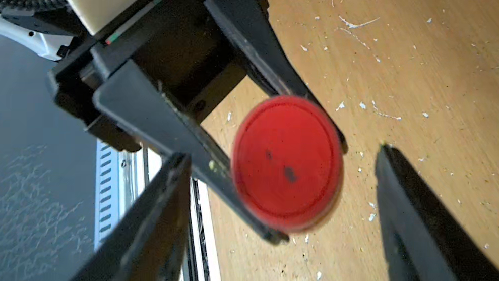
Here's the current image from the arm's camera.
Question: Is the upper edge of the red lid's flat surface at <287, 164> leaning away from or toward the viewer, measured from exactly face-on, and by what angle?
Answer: 3° toward the viewer

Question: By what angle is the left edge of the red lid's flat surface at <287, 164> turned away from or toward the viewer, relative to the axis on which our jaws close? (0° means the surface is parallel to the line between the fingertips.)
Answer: 12° away from the viewer

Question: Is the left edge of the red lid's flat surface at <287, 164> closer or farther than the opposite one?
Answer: Farther

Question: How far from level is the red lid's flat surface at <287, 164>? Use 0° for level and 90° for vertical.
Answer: 13°

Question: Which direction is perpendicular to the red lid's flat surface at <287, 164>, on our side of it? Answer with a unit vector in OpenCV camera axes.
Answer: (-0.27, -0.01, -0.96)

